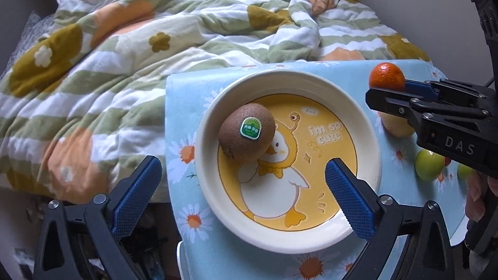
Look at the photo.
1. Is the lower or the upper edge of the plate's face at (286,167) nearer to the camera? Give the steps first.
Normal (right, down, forward): x=0.11, y=-0.38, z=-0.92
Result: The lower edge
